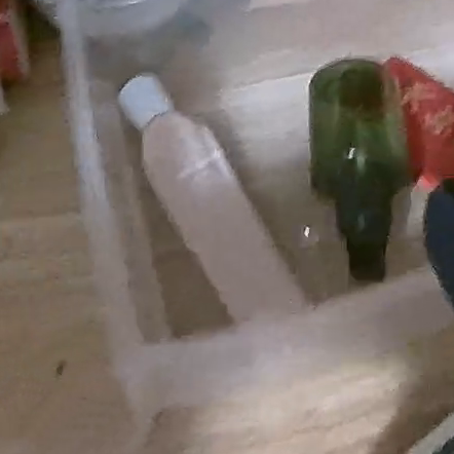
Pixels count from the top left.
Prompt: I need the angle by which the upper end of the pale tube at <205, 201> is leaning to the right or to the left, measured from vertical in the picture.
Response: 31 deg left

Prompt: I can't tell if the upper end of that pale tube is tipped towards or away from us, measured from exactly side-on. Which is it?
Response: Away

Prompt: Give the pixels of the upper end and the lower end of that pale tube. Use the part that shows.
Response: <133, 77> and <280, 322>

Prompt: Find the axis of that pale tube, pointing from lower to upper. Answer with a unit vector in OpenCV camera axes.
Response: (-0.48, -0.81, 0.34)

